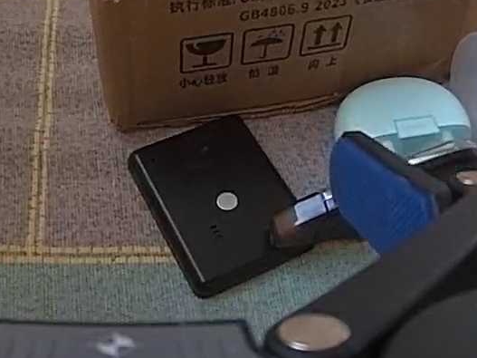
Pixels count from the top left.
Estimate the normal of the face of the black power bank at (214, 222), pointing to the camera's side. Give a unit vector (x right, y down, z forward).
[0.09, -0.55, -0.83]
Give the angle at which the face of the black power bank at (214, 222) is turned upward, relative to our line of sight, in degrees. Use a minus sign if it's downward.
30
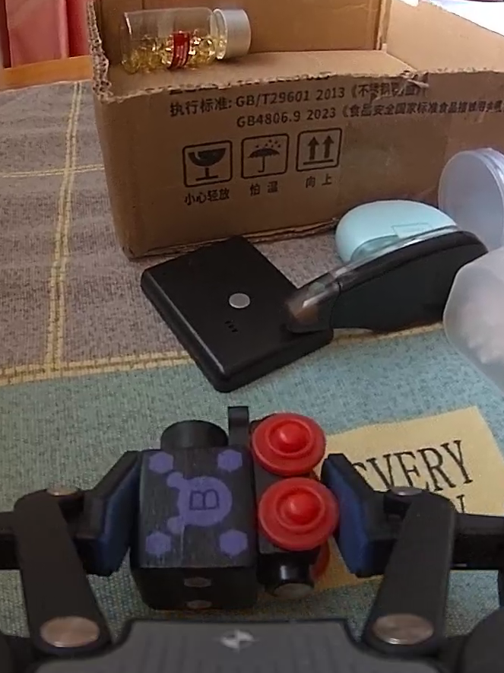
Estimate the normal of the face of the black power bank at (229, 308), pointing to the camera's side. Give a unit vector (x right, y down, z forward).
[0.03, -0.70, -0.72]
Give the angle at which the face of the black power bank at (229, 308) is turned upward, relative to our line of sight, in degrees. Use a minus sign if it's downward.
47
